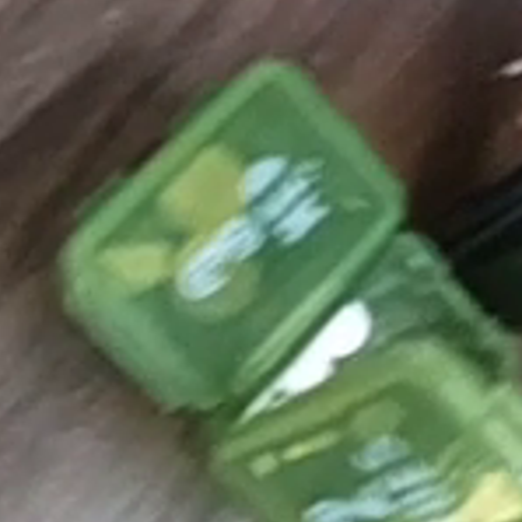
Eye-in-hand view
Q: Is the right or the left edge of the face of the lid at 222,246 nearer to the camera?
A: left
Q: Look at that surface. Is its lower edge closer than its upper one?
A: yes
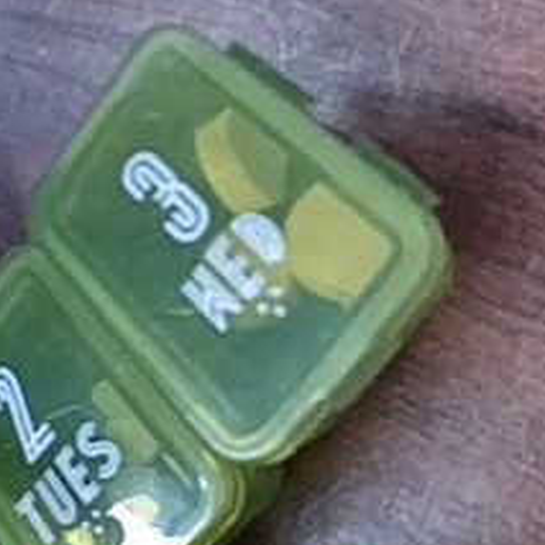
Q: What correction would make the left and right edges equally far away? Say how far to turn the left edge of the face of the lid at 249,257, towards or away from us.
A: turn it towards us by 26°
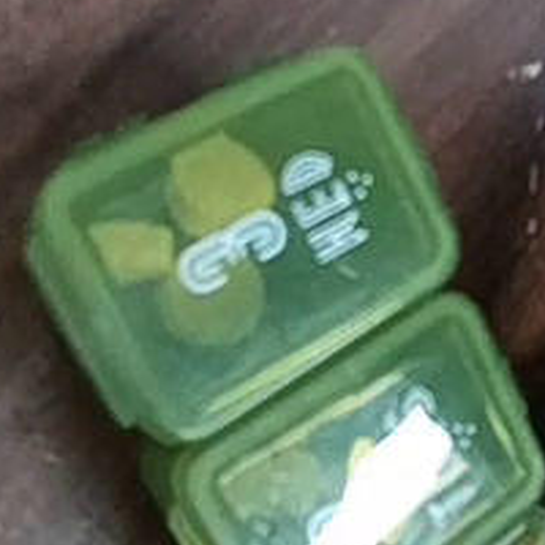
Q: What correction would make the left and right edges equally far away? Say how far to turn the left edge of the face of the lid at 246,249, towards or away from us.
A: turn it away from us by 20°
